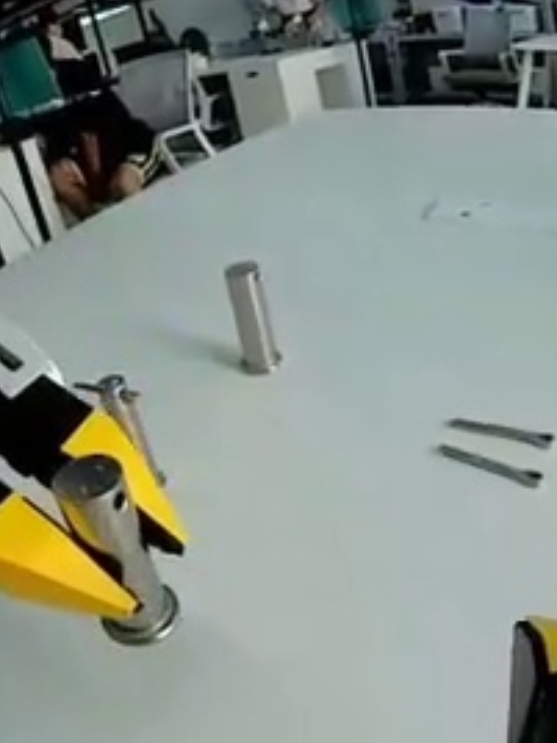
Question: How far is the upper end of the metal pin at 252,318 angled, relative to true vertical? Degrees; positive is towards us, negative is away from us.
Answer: -1

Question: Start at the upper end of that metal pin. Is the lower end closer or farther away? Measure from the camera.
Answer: Farther away.

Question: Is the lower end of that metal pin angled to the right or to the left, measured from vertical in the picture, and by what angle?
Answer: Right by 12°.

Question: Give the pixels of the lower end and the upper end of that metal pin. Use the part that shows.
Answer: 263,373 and 239,262

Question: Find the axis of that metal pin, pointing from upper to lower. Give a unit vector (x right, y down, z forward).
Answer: (0.16, 0.84, 0.52)

